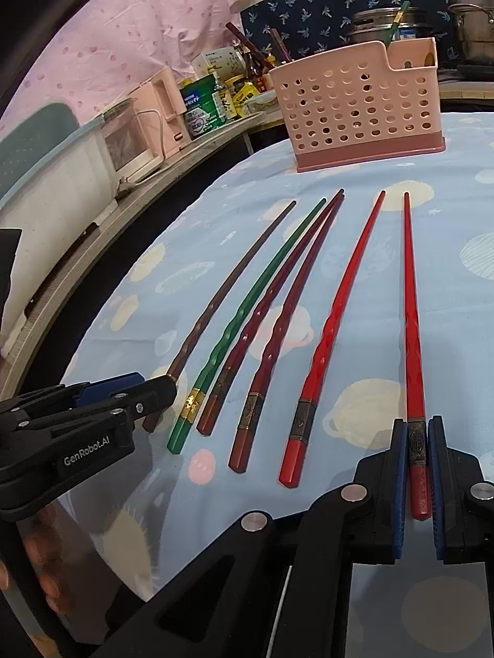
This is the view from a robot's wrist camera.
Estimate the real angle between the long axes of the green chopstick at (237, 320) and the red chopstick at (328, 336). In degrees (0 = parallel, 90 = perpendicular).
6 degrees

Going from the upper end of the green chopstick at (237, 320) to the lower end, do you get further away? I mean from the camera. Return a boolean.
false

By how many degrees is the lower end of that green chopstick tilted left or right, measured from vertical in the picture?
31 degrees left

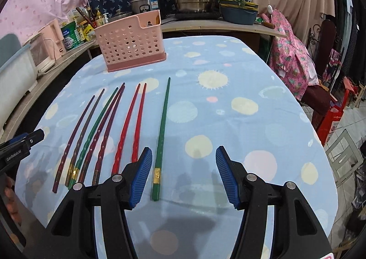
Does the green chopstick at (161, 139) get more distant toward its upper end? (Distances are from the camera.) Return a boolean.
true

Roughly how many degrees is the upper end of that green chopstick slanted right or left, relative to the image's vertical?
7 degrees right

